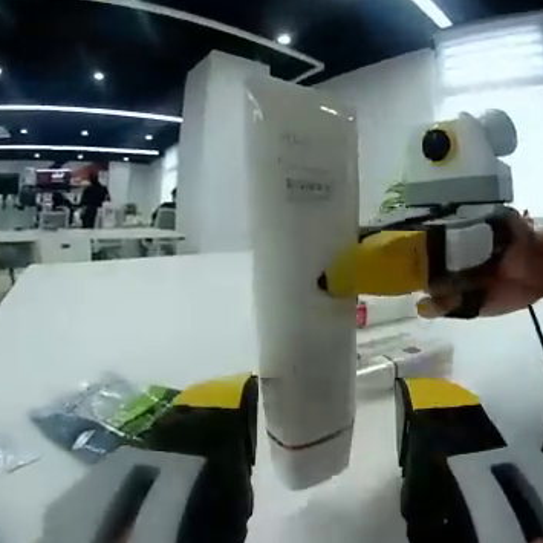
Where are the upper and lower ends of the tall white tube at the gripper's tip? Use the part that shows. column 292, row 76 and column 319, row 487
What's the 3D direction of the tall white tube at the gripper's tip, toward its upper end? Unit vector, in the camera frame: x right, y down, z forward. (-0.07, -0.98, -0.17)
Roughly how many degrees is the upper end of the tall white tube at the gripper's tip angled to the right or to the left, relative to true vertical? left by 4°
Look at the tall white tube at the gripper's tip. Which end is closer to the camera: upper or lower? upper
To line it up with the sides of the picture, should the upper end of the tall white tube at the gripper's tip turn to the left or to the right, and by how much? turn it right by 4°
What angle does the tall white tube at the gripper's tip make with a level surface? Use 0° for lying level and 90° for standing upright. 86°
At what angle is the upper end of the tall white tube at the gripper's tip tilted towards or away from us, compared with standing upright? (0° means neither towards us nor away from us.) 0°
